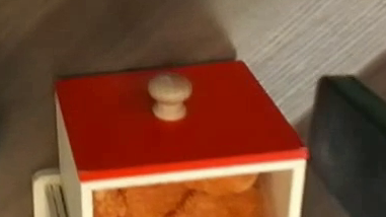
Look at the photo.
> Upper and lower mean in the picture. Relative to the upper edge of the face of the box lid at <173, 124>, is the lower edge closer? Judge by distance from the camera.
Yes
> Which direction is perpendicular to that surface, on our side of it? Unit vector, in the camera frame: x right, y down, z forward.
x=0.01, y=-0.82, z=-0.57
